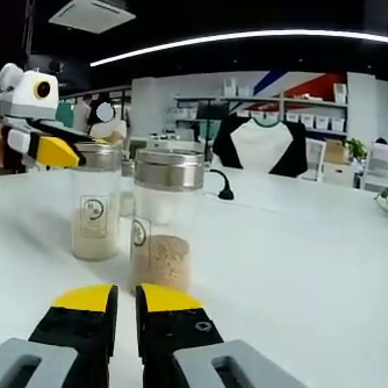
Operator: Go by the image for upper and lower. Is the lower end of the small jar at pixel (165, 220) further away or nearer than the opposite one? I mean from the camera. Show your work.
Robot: Ends: lower (155, 289); upper (172, 150)
Axis, upper to lower (right, down, forward): x=-0.12, y=0.97, z=0.19
Result: further away
